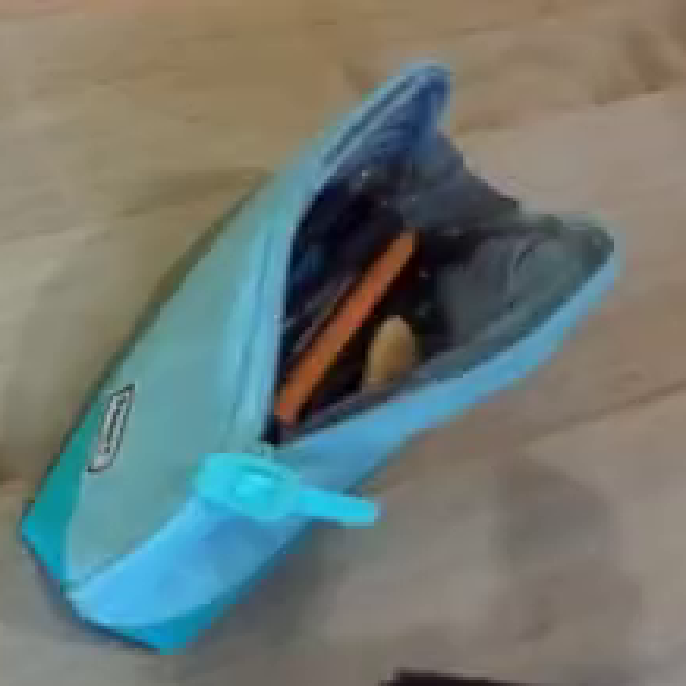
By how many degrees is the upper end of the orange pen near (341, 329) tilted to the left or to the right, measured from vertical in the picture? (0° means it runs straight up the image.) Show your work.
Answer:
Ends: upper (413, 232); lower (274, 419)
Result: 37 degrees right.
